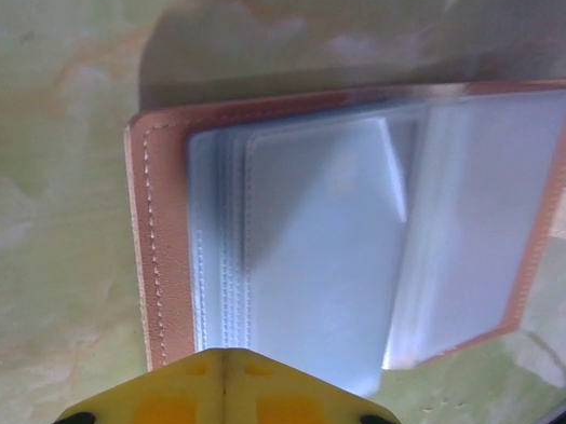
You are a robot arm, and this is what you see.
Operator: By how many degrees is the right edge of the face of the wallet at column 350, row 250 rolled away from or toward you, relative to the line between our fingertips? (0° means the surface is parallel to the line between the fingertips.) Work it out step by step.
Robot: Normal (right, down, forward): [0.57, 0.34, -0.74]
Line between the fingertips: [0.99, 0.01, 0.13]
Result: Away from me by 29°.
